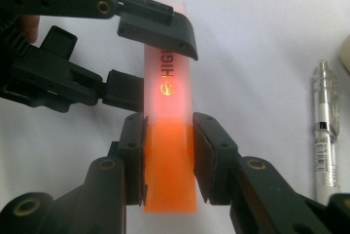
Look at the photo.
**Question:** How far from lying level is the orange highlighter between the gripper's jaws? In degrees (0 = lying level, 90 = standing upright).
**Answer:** 6°

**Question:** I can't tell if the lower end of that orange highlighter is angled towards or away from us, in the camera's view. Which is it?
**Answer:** towards us

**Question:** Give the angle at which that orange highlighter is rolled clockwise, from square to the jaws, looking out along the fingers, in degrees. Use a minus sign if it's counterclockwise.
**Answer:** 0

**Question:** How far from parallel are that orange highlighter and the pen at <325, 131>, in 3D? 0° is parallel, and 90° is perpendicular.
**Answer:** 16°

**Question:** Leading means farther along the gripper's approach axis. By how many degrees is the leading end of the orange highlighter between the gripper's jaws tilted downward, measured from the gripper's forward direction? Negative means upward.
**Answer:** -58

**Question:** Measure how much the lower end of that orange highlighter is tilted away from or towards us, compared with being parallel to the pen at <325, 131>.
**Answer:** away from us by 6°

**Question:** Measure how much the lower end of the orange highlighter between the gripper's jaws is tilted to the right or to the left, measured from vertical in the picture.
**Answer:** to the right by 1°

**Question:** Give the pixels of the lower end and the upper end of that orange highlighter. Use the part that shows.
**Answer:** <170, 212> and <167, 45>

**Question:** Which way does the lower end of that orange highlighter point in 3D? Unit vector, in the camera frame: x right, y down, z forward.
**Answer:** x=0.03, y=0.97, z=-0.24

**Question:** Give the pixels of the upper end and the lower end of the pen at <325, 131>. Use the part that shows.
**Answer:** <325, 60> and <326, 204>

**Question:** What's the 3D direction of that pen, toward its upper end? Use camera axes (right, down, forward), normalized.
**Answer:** x=0.22, y=-0.91, z=0.34

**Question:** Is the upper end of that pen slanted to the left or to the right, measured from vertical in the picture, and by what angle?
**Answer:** 0°

